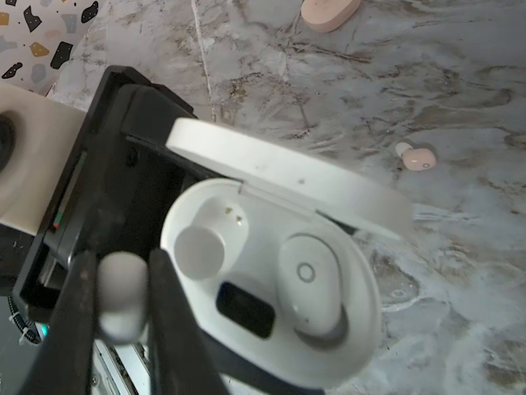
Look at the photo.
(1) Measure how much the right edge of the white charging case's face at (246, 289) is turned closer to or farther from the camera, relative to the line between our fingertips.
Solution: 27 degrees closer to the camera
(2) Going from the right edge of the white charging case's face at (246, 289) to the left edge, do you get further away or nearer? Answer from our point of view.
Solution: further away
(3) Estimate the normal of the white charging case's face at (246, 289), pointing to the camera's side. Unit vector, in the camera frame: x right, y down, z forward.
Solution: (-0.13, -0.10, -0.99)
